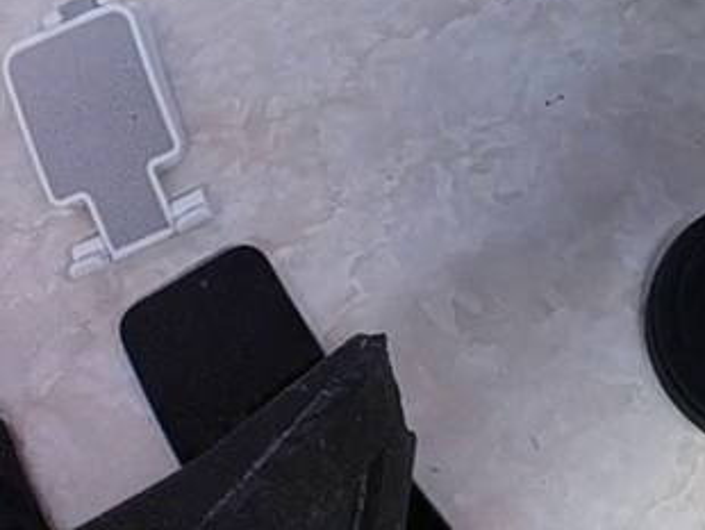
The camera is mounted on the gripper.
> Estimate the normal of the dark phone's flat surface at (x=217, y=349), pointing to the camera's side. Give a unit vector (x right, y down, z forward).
[-0.20, -0.42, -0.89]
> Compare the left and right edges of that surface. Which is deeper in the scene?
Left
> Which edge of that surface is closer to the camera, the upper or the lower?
Lower
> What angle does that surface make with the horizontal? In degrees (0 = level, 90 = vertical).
2°
